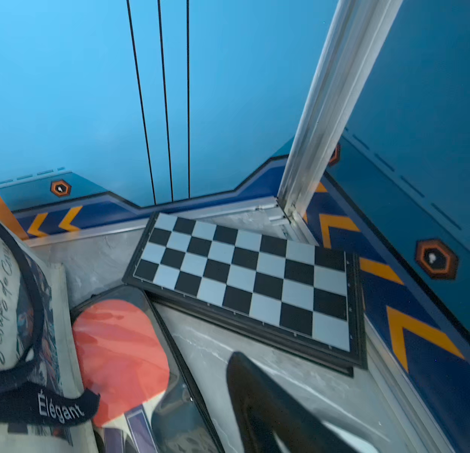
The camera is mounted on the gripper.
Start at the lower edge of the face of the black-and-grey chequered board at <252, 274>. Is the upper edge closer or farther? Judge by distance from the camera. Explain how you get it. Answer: Normal (right, down, forward): [0.11, -0.64, -0.76]
Result: farther
